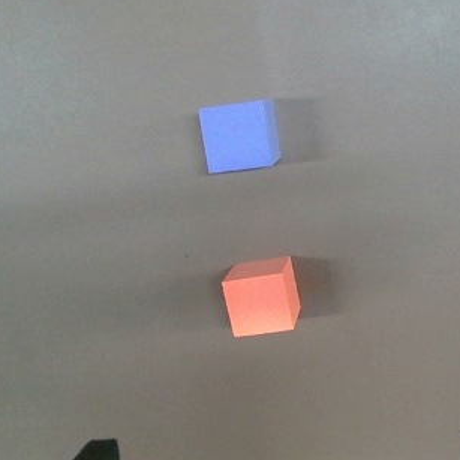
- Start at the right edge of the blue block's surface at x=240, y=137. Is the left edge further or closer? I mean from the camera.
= Further.
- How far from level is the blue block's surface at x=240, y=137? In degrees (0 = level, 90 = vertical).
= 1°.
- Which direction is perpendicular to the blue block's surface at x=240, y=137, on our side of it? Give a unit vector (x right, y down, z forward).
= (-0.24, 0.24, -0.94)
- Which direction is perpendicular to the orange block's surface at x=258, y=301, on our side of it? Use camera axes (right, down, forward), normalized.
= (-0.23, 0.24, -0.94)
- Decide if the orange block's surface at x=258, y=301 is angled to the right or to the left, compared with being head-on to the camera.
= Left.
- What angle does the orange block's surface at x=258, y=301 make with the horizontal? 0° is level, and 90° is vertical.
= 1°.
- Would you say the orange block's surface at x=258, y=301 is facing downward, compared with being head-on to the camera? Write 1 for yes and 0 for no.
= 1
